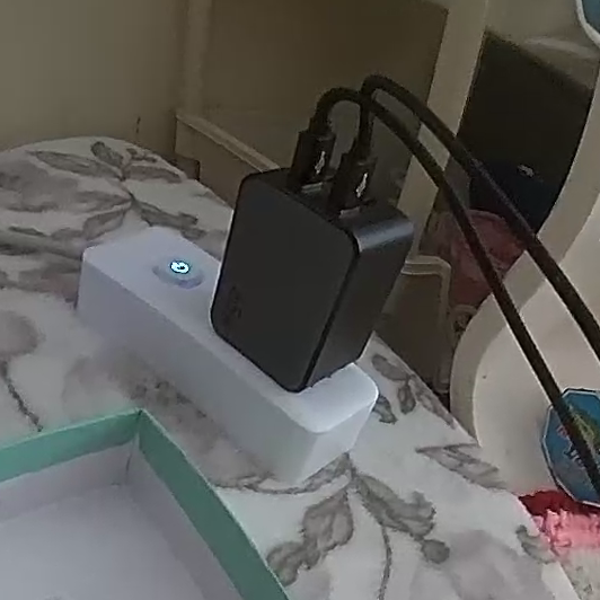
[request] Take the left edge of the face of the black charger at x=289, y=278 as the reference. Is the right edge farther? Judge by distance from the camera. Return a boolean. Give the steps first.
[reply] Normal (right, down, forward): [-0.54, 0.31, -0.78]
Result: false
